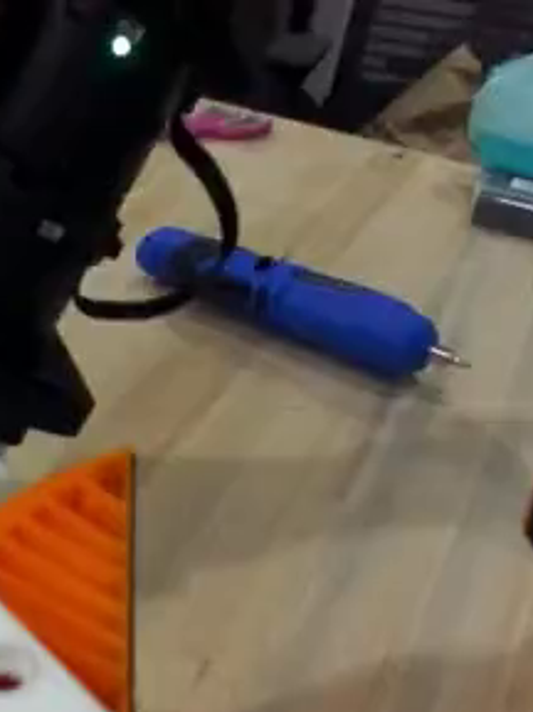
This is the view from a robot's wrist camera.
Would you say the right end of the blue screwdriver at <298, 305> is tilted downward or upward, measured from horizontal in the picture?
Downward

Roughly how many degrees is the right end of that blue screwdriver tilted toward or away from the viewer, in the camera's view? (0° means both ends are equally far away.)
21 degrees toward the viewer

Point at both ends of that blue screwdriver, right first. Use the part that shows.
<464, 372> and <139, 241>

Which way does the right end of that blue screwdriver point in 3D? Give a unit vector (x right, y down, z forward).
(0.85, 0.38, -0.36)

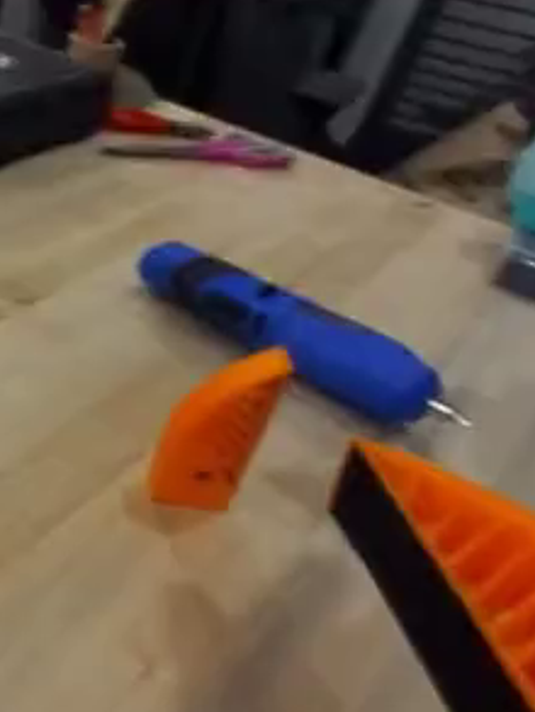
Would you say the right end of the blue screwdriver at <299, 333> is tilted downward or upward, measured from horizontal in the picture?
Downward

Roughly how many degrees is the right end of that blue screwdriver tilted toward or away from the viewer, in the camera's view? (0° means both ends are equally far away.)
20 degrees toward the viewer

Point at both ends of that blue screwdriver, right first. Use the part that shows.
<470, 424> and <145, 252>

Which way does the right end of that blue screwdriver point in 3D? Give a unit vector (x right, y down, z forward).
(0.80, 0.49, -0.35)

